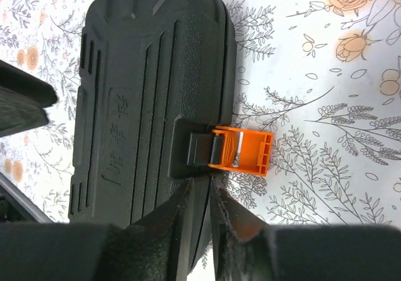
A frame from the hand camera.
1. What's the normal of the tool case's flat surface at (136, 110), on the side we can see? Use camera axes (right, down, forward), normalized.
[-0.53, 0.00, -0.85]
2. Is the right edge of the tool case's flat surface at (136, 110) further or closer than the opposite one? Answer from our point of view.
closer
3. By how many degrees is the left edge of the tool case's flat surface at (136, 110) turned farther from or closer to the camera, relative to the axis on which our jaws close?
farther by 31°
